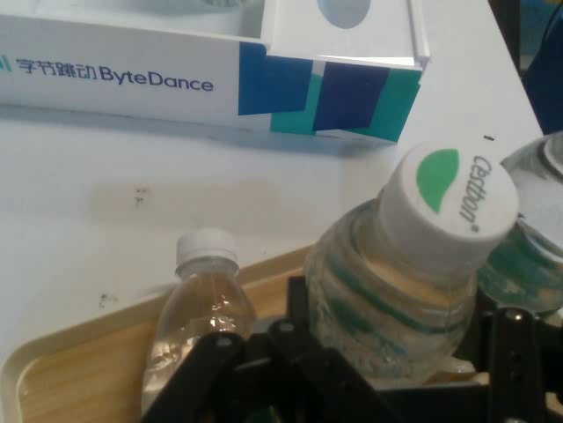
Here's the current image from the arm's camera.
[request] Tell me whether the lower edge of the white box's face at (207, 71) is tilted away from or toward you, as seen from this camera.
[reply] Away
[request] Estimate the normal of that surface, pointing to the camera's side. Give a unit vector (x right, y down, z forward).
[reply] x=-0.06, y=0.83, z=-0.55
